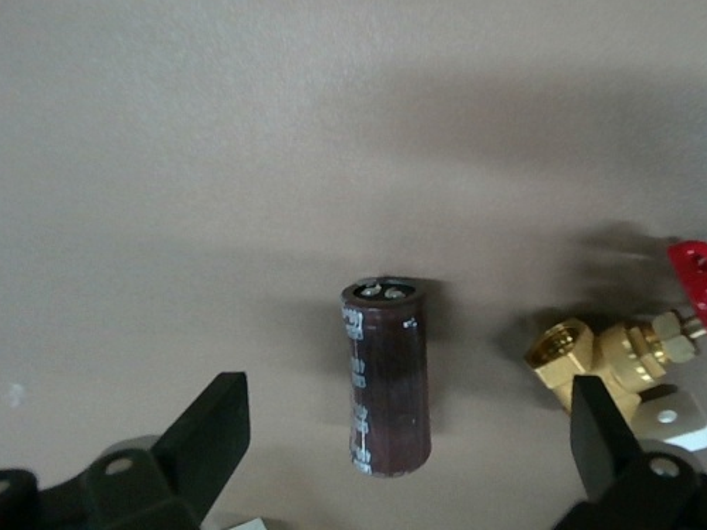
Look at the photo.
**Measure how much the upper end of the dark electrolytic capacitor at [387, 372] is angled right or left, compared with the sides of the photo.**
Left by 3°

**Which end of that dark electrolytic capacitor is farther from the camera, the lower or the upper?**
Lower

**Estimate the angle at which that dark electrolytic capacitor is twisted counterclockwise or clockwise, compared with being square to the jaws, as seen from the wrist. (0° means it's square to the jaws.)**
Counterclockwise by 1°

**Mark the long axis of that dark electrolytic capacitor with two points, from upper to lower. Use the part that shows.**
[382, 278] and [393, 476]

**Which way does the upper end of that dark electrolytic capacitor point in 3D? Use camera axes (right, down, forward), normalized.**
x=-0.06, y=-0.97, z=-0.25

